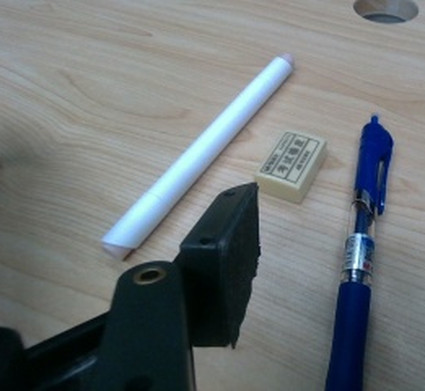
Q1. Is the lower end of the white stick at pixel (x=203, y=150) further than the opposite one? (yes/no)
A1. no

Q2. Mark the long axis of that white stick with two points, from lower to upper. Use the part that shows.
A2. (x=110, y=252) and (x=291, y=56)

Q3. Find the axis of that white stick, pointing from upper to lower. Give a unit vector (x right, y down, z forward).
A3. (-0.57, 0.72, -0.40)

